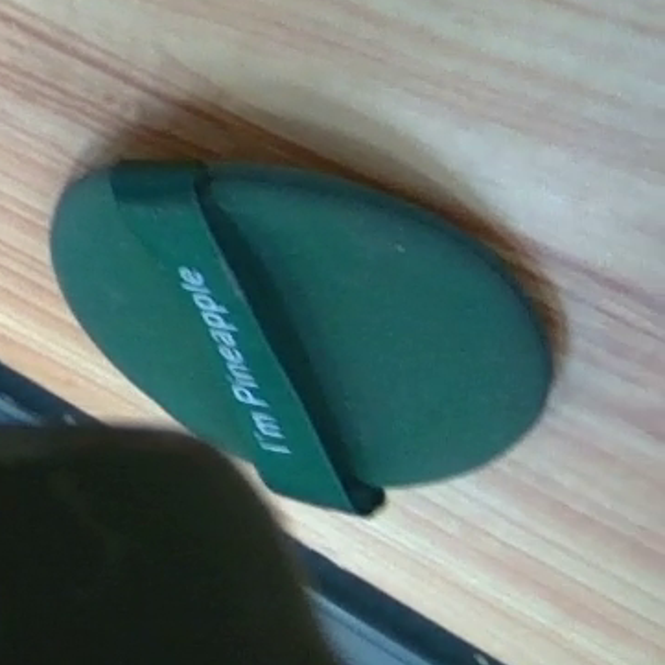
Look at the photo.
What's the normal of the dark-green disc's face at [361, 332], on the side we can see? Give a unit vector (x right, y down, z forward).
x=-0.10, y=0.68, z=-0.73
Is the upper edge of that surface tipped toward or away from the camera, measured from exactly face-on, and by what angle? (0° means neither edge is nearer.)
Toward the camera by 43 deg.
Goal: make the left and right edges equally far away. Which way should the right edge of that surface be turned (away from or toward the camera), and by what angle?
Turn it away from the camera by 7 deg.
